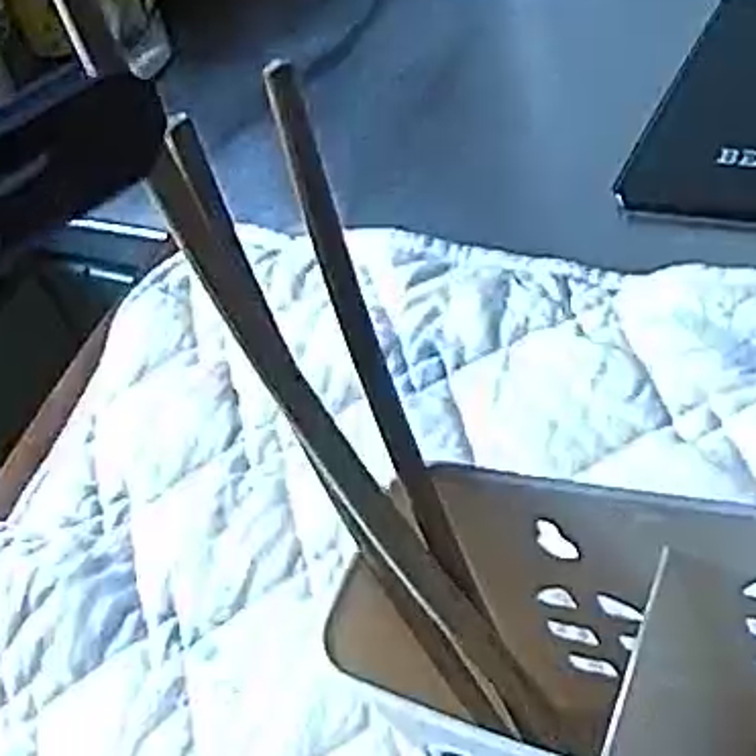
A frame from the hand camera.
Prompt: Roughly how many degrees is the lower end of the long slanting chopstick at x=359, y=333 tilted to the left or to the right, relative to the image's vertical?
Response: Right by 20°

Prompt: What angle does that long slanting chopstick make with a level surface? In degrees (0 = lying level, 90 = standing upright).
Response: 68°

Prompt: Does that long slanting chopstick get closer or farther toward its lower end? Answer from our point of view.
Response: Farther

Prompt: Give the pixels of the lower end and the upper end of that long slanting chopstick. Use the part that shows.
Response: x=468, y=599 and x=275, y=60

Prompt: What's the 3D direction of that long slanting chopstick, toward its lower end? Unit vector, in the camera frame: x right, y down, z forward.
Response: [0.34, 0.87, 0.36]

